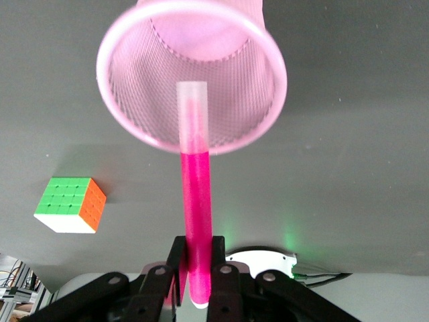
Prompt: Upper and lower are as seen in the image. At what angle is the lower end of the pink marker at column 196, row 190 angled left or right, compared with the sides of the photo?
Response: 2 degrees right

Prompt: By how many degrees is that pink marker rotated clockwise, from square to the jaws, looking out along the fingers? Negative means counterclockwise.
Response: 0

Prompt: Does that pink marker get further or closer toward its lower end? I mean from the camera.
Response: Further

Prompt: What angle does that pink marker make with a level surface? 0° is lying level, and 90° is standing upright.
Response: 37 degrees

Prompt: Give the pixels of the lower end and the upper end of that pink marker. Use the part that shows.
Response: column 201, row 308 and column 192, row 81

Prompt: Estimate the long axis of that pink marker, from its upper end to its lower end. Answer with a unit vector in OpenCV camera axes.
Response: x=0.02, y=0.96, z=0.28

